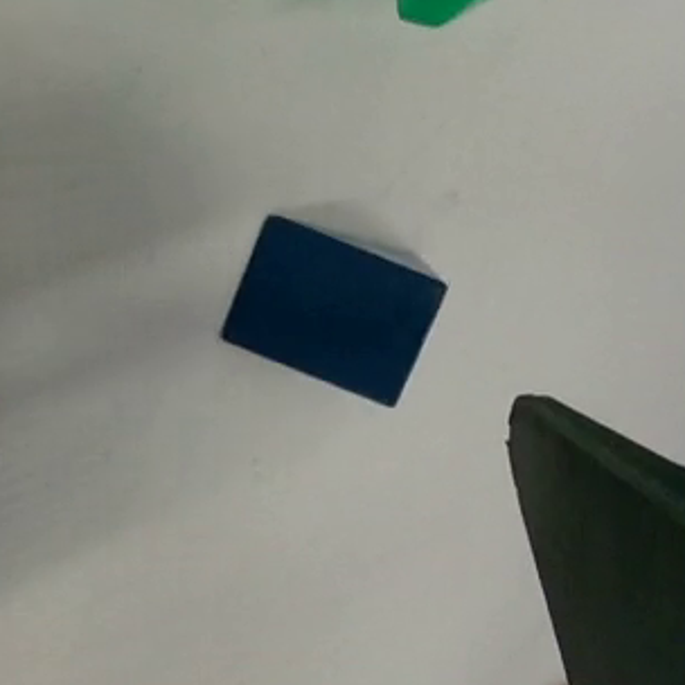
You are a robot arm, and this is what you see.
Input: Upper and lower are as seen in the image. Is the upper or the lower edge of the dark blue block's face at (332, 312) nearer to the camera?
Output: Upper
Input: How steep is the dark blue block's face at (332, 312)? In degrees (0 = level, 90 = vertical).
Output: 42 degrees
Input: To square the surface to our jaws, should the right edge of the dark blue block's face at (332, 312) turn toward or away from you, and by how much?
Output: Turn it 2 degrees toward me
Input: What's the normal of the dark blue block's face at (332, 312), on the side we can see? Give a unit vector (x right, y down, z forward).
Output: x=0.11, y=0.27, z=-0.96
